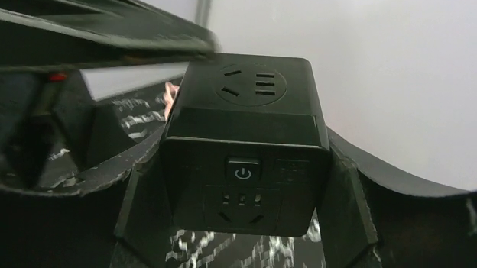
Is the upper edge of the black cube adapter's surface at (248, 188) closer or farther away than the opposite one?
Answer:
closer
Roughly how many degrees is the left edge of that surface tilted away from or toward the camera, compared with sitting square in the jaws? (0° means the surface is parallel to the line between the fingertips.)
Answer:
2° away
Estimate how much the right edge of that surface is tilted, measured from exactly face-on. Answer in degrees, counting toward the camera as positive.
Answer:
3
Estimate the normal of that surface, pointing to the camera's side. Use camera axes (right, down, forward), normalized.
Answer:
[-0.06, 0.66, -0.75]
